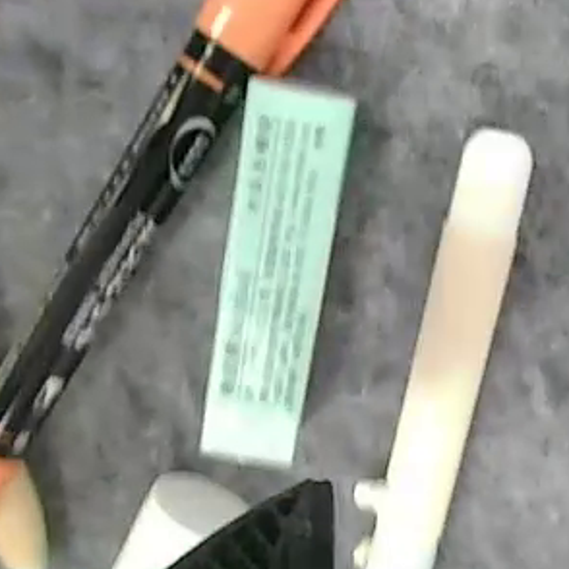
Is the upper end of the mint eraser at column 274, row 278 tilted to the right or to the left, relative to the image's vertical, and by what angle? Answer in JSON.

{"direction": "right", "degrees": 9}

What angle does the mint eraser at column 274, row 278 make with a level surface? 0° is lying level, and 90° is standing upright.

1°.

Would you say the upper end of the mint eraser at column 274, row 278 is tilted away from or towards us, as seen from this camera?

Towards.

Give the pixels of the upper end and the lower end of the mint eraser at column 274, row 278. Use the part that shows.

column 303, row 86 and column 245, row 464

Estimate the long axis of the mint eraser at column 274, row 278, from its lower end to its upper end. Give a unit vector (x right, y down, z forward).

x=0.16, y=-0.97, z=-0.20

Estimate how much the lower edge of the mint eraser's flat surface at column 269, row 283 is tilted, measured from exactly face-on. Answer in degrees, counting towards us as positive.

-11

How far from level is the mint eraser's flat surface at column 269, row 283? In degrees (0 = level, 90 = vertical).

5°.

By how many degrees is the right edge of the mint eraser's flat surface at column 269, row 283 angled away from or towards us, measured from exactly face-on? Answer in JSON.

{"direction": "towards", "degrees": 7}

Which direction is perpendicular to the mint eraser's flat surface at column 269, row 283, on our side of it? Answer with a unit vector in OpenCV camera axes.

x=-0.10, y=0.19, z=-0.98

